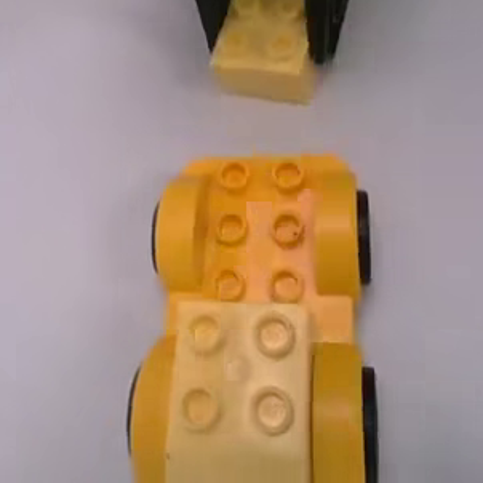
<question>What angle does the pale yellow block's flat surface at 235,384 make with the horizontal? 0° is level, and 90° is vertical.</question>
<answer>6 deg.</answer>
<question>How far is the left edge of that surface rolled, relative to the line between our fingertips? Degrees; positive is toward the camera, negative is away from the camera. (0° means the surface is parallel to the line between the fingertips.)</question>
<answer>-11</answer>
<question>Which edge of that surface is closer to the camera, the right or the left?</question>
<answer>The right edge.</answer>
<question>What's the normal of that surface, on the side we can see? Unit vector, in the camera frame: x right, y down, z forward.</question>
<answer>[-0.19, -0.20, -0.96]</answer>
